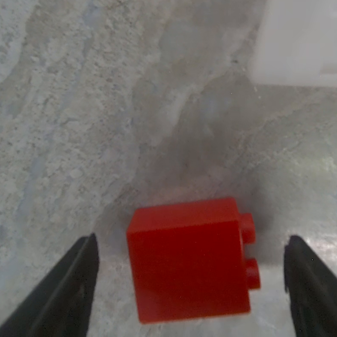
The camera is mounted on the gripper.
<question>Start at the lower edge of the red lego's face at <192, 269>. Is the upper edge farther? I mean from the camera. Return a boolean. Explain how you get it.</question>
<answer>Normal (right, down, forward): (-0.12, 0.35, -0.93)
Result: false</answer>
